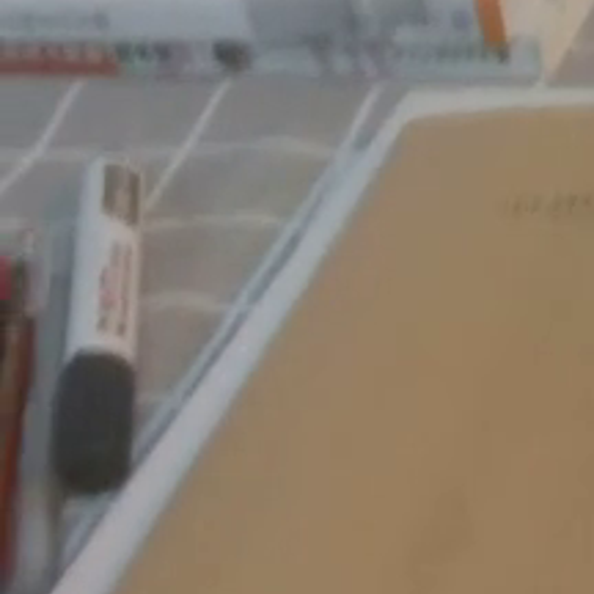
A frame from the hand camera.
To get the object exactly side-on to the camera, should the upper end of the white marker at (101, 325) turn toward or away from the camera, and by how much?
turn it toward the camera by 57 deg
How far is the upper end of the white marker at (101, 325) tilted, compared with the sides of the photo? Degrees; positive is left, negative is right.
-4
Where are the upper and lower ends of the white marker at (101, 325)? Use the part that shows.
(113, 161) and (89, 491)
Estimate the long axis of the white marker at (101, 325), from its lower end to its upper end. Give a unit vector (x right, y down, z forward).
[-0.04, -0.54, 0.84]
